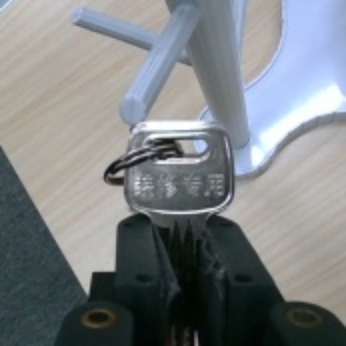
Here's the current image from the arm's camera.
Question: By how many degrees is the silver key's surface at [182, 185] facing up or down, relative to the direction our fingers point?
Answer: up by 14 degrees

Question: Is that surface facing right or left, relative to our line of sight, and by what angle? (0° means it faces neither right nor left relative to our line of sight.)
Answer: left by 1 degree

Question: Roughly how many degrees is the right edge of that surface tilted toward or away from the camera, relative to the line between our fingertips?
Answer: toward by 6 degrees

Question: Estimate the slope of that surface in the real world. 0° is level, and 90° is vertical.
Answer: 13 degrees

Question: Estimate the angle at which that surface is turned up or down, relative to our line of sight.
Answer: up by 1 degree

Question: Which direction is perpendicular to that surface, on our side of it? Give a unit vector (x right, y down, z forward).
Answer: (-0.03, -0.04, -1.00)

